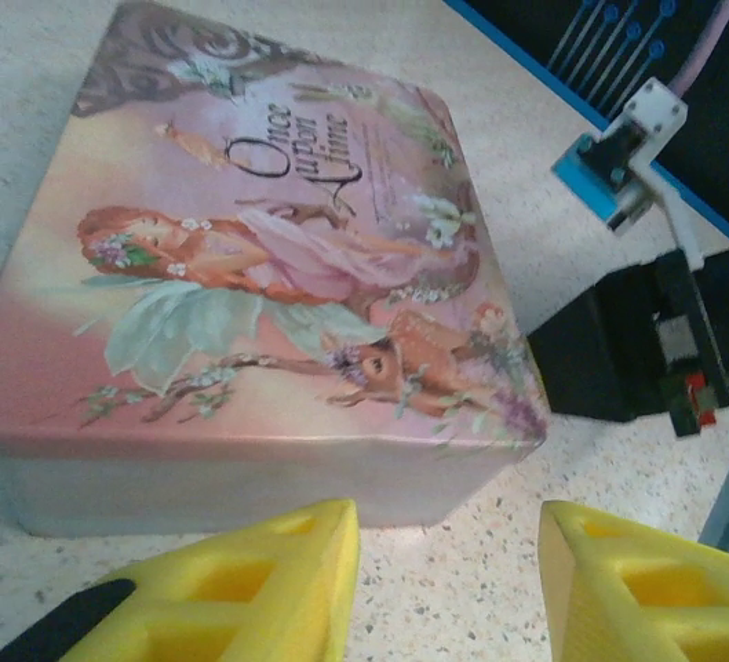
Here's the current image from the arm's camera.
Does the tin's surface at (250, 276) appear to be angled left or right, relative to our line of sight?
Right
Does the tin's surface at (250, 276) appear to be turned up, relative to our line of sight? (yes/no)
Yes
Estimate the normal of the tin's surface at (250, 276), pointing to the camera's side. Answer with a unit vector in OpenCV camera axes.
[0.27, -0.59, -0.76]
